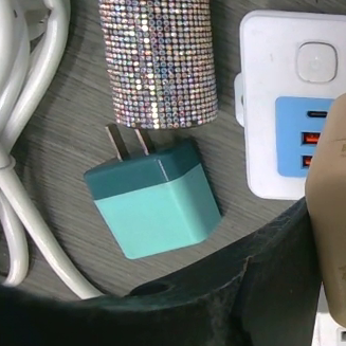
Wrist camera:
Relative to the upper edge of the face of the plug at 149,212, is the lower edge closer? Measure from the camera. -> No.
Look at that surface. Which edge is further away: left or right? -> Left.
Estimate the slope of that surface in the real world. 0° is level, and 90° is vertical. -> 4 degrees.
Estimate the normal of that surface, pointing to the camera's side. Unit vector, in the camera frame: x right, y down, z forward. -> [-0.41, 0.36, -0.83]
